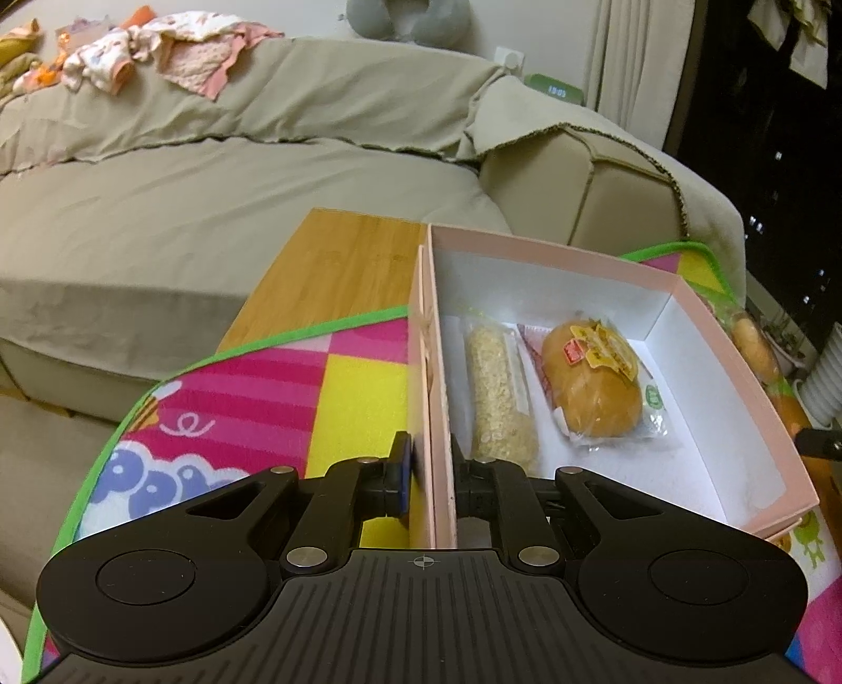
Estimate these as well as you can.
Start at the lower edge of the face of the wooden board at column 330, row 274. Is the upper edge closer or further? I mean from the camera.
Further.
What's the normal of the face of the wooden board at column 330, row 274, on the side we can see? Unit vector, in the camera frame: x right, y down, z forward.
(0.16, -0.75, -0.65)
